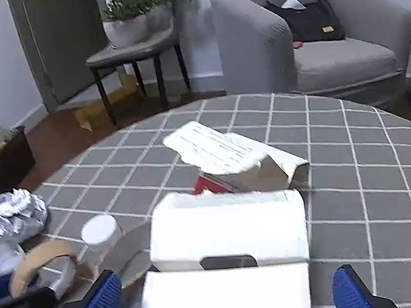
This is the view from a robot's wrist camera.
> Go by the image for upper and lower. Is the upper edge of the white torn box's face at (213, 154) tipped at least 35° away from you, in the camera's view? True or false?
True.
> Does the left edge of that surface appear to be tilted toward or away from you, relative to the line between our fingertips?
Away.
